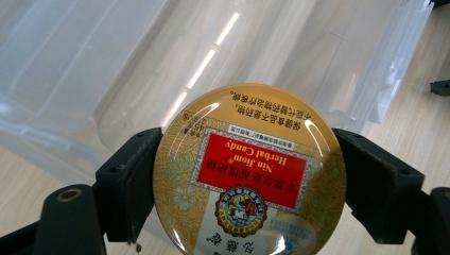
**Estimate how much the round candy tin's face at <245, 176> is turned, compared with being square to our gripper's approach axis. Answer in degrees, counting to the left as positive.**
0

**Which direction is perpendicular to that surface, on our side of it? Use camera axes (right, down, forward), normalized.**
x=0.00, y=-0.07, z=-1.00

